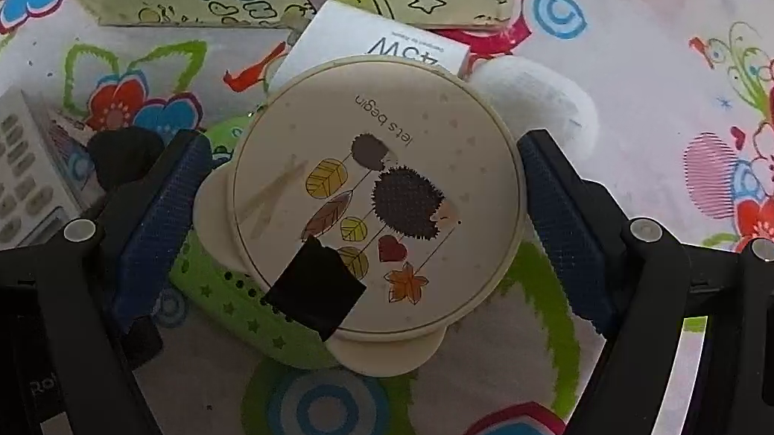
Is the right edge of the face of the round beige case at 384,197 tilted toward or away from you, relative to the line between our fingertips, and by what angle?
1° away from me.
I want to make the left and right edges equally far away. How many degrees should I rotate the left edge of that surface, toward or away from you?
Turn it 4° away from me.
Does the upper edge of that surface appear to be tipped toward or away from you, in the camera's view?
Away from me.
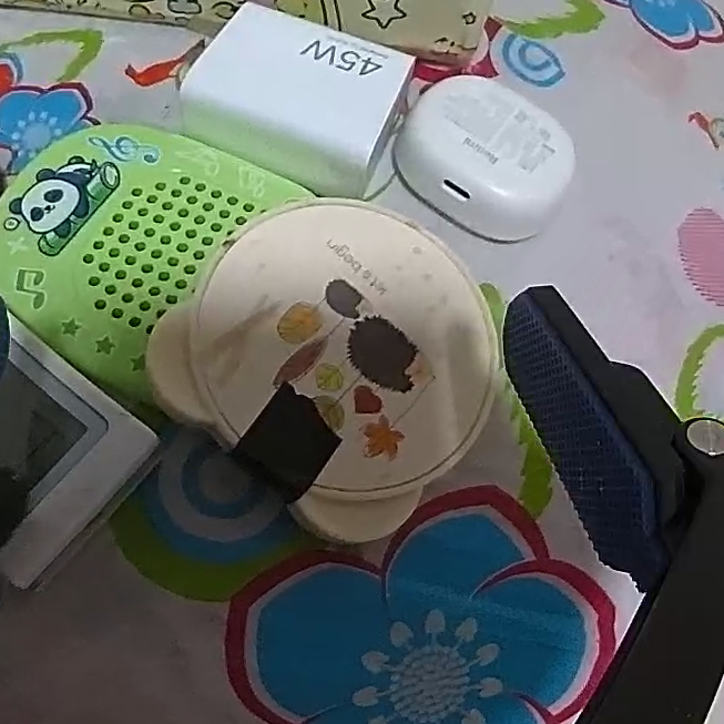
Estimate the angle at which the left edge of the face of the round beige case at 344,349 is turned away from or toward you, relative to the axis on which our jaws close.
10° toward me.
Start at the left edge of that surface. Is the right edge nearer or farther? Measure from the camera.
Farther.
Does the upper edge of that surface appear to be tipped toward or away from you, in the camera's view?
Away from me.
